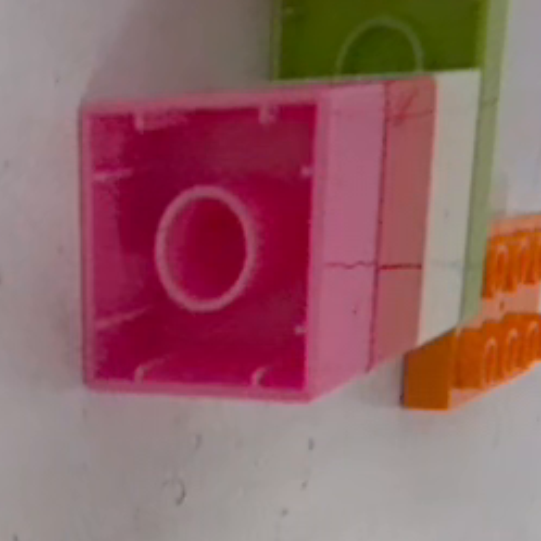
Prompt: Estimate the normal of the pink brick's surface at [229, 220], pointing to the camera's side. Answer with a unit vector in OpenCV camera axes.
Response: [-0.41, 0.09, -0.91]

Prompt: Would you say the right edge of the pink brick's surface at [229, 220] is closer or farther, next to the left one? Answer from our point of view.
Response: closer

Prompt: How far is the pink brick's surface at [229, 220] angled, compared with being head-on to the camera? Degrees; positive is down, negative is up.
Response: 5

